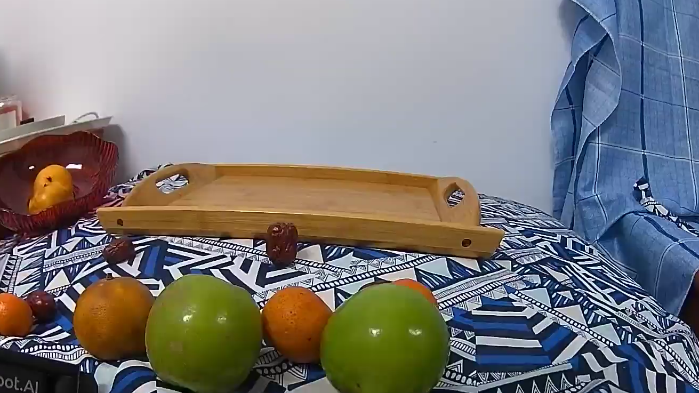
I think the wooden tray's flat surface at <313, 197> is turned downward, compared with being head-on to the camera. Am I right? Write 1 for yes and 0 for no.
0
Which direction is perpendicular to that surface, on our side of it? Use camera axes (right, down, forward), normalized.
x=0.06, y=-0.97, z=-0.22
